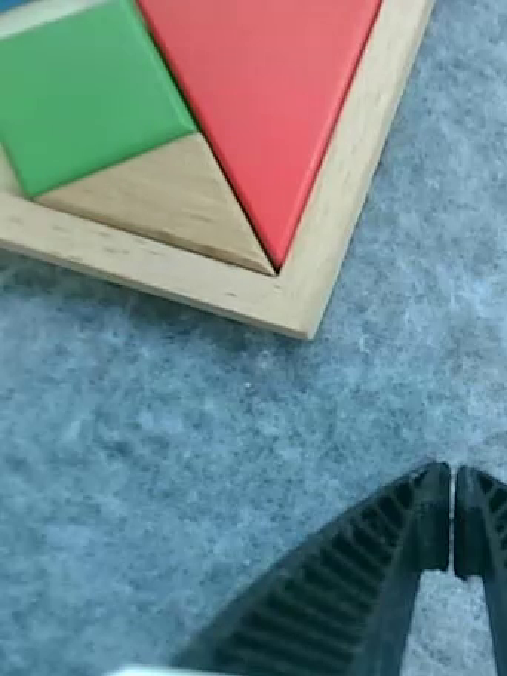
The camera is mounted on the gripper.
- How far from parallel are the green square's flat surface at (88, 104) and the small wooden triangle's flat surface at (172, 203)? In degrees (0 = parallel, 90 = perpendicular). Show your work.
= Normal (right, down, forward): [-0.21, -0.19, -0.96]
Other normal: [-0.20, -0.20, -0.96]
Result: 1°
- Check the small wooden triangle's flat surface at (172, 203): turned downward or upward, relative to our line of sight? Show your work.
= Normal (right, down, forward): [-0.20, -0.20, -0.96]
Result: Upward
